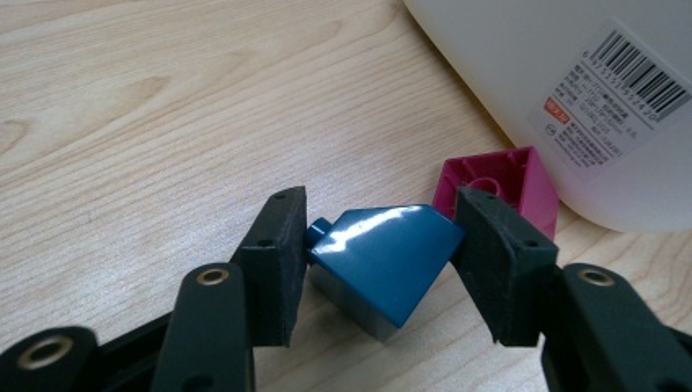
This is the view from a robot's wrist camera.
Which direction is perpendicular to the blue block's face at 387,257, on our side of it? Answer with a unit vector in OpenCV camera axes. [0.09, -0.48, -0.87]
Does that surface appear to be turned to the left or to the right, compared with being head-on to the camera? right
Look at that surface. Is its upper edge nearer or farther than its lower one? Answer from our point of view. farther
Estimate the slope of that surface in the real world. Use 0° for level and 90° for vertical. 4°
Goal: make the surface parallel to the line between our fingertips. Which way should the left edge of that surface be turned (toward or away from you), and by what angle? turn it 5° away from me
